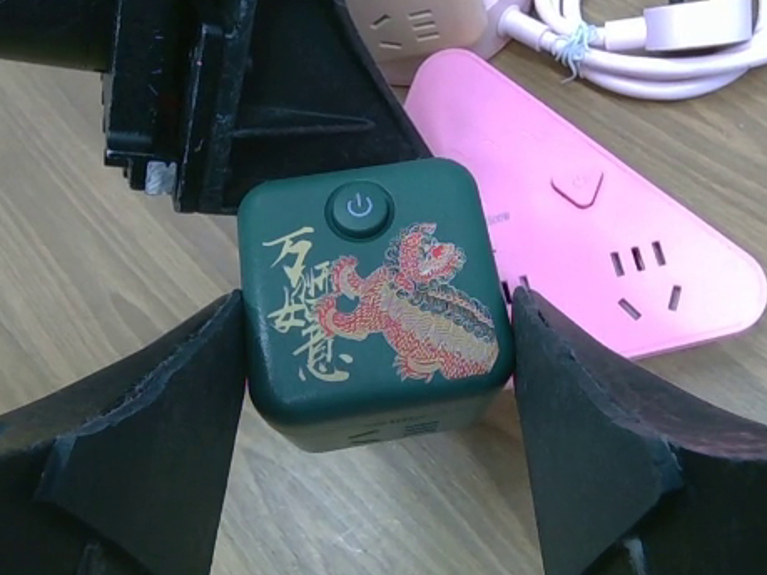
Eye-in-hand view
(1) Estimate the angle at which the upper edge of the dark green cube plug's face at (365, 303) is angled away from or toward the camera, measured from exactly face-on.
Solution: away from the camera by 16 deg
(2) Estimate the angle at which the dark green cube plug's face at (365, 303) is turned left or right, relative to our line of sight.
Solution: left by 1 deg
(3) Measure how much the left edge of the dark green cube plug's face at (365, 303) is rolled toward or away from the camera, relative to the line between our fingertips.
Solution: toward the camera by 3 deg
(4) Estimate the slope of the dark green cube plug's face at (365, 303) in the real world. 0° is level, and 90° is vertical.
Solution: 18 deg
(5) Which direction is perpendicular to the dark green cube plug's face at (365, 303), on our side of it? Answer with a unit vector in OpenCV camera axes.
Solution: x=0.01, y=-0.30, z=-0.95
